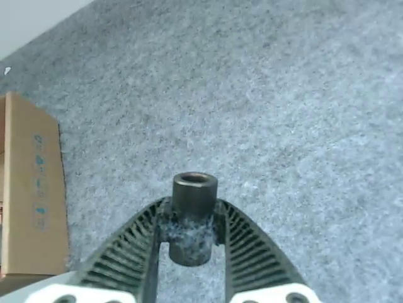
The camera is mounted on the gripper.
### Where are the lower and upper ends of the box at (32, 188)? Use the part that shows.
(37, 287) and (28, 93)

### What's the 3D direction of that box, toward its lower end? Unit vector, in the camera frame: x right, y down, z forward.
[0.33, 0.80, -0.50]

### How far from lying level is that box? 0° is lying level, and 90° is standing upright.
1°.

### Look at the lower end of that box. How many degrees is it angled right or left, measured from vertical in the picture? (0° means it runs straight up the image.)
3° right.

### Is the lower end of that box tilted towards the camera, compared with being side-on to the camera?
Yes.

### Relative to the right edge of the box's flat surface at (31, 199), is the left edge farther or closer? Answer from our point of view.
Closer.

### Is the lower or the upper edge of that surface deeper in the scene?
Upper.

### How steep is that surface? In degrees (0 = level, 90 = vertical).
90°.

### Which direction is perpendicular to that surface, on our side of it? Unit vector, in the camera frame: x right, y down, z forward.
[0.88, -0.45, -0.16]

